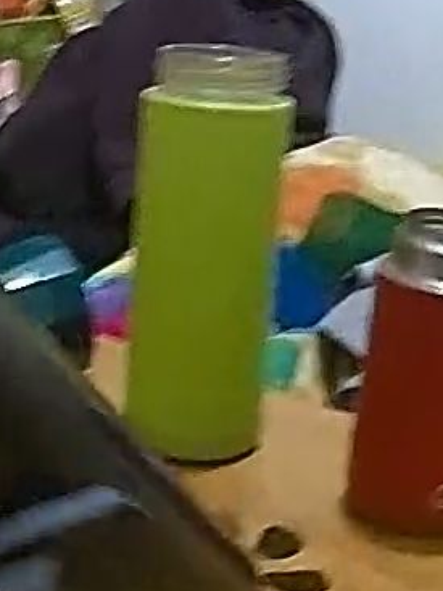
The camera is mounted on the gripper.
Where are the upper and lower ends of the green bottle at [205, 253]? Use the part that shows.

[224, 47] and [188, 461]

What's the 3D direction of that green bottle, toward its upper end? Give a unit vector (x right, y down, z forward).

[0.09, -0.95, -0.30]

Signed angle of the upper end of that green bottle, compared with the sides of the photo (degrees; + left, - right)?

-5

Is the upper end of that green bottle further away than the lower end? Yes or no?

No.

